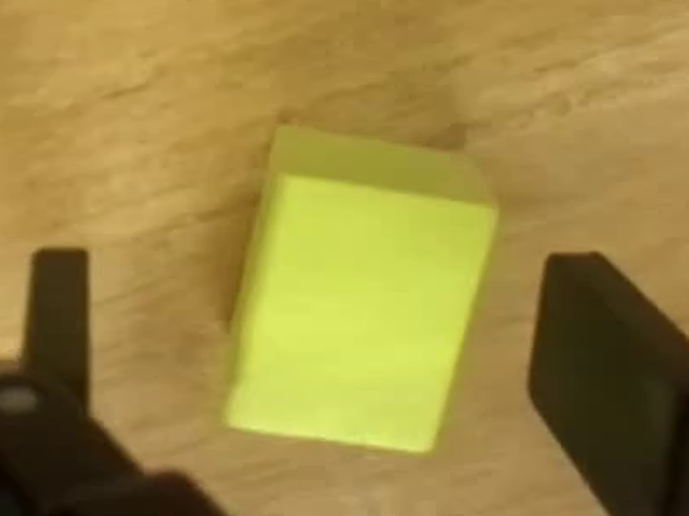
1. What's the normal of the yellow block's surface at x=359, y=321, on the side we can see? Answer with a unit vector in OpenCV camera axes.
(0.16, 0.35, -0.92)
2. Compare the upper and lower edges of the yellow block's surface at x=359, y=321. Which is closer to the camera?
the upper edge
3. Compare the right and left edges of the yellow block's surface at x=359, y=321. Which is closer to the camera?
the left edge
